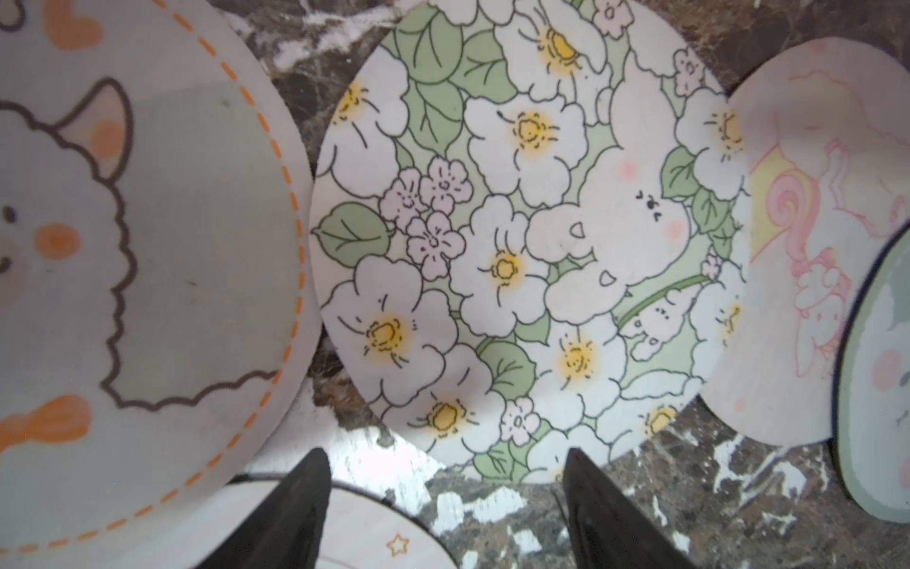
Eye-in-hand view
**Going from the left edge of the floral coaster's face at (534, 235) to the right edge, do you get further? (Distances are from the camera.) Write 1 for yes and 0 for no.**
1

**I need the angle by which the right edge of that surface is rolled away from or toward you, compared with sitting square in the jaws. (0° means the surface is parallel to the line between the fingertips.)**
12 degrees away.

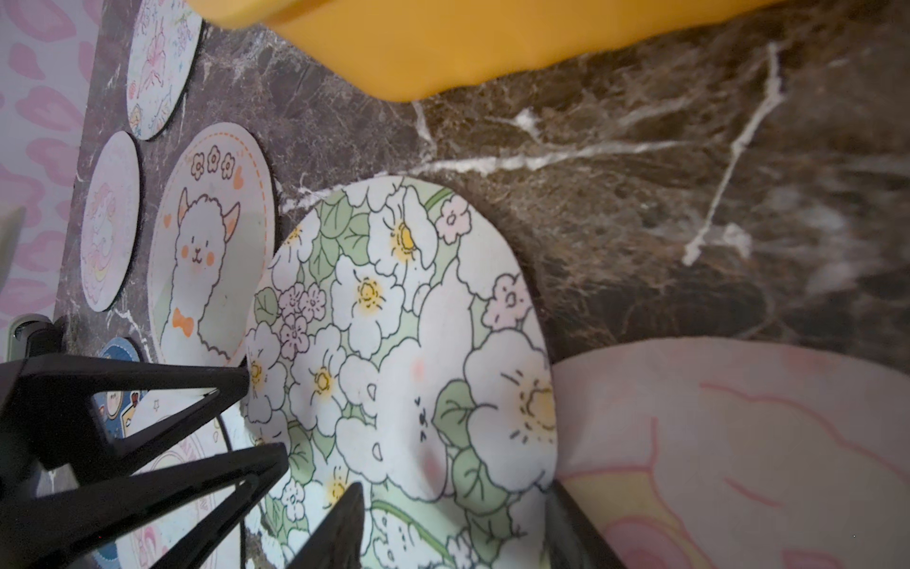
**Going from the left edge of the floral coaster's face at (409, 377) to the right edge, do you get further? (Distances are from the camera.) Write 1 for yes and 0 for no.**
0

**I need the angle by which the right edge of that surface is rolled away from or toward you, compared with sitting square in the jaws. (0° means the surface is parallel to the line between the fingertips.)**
31 degrees toward.

